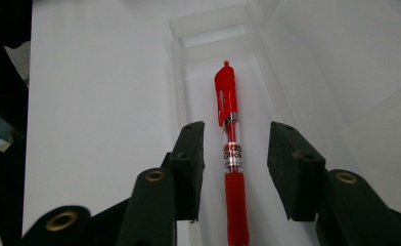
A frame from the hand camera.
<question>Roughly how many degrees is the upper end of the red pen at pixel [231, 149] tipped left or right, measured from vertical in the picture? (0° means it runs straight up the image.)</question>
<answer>left by 6 deg</answer>
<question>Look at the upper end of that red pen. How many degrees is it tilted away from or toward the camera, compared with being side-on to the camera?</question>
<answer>away by 28 deg</answer>
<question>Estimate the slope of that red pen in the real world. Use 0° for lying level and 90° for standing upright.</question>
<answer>1 deg</answer>
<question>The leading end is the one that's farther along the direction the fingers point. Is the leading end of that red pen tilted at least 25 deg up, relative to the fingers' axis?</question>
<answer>yes</answer>
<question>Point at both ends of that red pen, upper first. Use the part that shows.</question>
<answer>[222, 62] and [240, 245]</answer>
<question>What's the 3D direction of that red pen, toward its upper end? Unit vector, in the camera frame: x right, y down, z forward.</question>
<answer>[-0.02, -0.86, 0.51]</answer>
